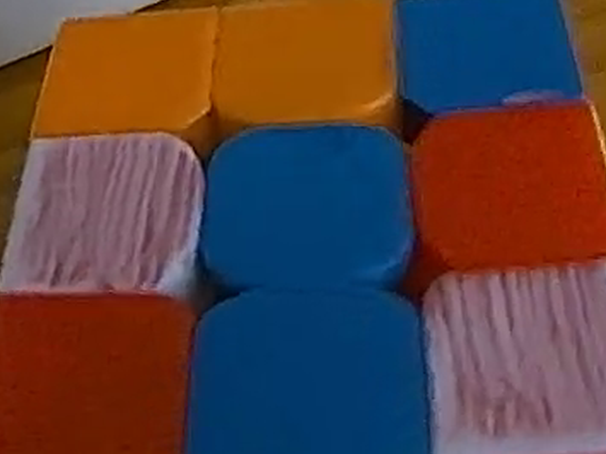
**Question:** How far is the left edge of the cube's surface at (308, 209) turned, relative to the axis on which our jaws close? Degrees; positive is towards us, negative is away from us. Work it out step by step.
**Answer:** Normal (right, down, forward): x=-0.10, y=-0.56, z=-0.82
Line between the fingertips: x=1.00, y=0.01, z=-0.03
Result: -4

